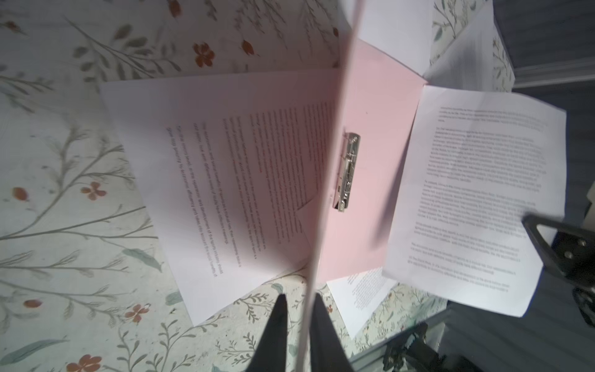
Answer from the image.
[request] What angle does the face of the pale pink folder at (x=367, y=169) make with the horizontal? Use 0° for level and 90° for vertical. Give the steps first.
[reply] Normal (right, down, forward): x=0.55, y=0.22, z=-0.80
Up: x=0.56, y=0.21, z=-0.80
Result: 0°
